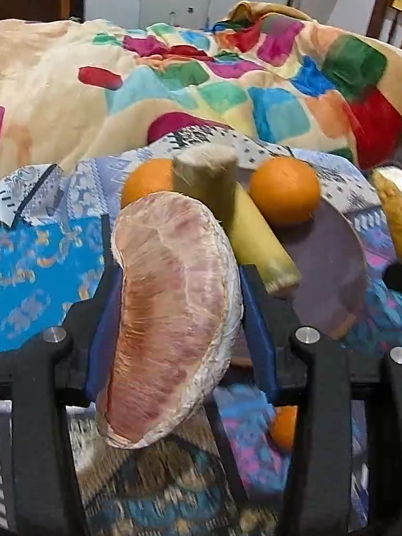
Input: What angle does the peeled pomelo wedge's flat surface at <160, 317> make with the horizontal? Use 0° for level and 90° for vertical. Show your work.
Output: Normal (right, down, forward): [-0.34, -0.33, -0.88]
Up: [0.12, -0.58, -0.81]
Result: 30°
